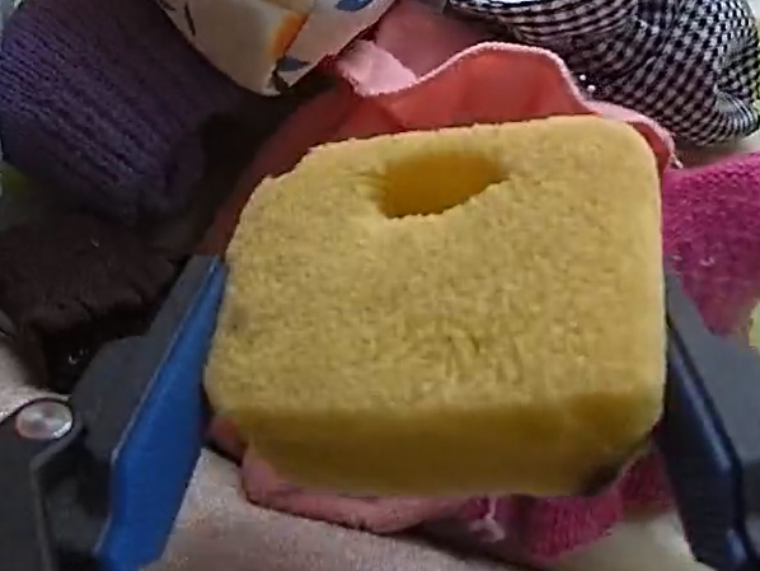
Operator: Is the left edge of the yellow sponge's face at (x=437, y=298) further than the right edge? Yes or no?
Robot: yes
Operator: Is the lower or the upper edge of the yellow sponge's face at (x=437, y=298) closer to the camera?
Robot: lower
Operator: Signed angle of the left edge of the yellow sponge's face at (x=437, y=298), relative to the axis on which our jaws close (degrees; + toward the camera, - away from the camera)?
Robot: -14
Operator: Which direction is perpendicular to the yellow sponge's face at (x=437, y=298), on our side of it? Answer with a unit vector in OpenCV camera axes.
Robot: x=-0.29, y=-0.56, z=-0.78
